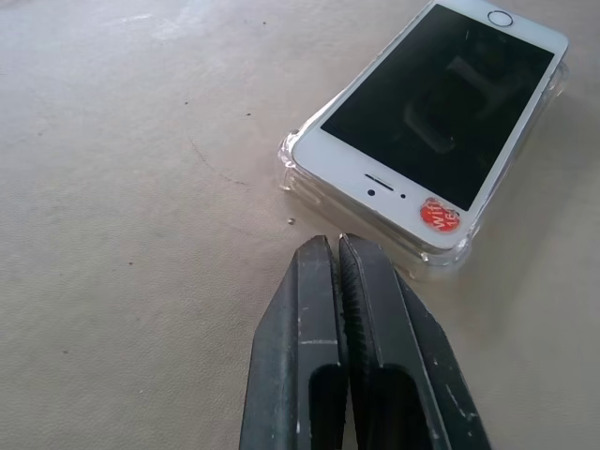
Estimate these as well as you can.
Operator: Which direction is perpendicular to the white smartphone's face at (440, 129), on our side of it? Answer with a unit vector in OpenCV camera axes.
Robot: [0.04, -0.47, -0.88]
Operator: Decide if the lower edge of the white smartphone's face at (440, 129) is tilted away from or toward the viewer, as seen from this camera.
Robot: toward
